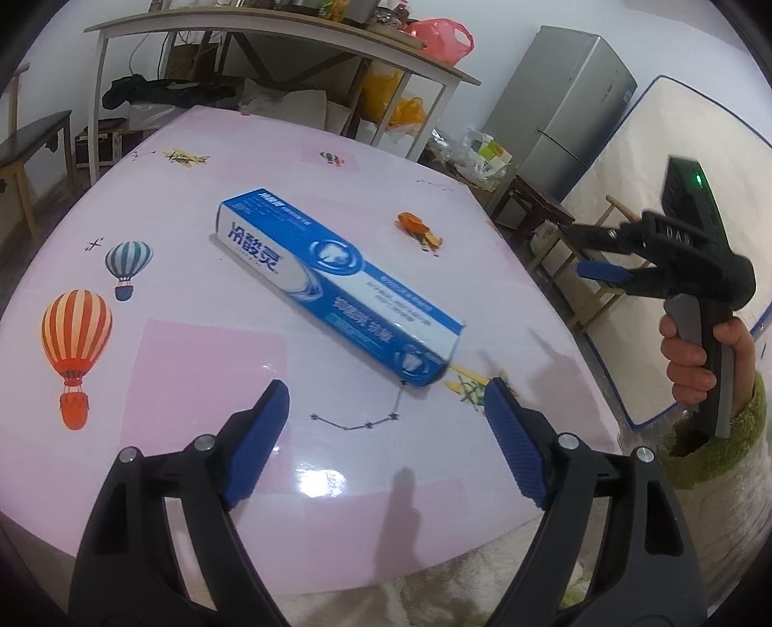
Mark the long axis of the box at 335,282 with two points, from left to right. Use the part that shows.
224,199 and 448,364
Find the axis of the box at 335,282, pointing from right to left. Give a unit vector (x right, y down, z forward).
(-0.80, -0.58, 0.12)
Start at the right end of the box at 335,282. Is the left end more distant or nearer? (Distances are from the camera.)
More distant
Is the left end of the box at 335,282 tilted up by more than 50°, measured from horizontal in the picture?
No
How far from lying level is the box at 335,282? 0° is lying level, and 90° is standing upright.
1°
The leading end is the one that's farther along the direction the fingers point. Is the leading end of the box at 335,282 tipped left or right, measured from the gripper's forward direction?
Left
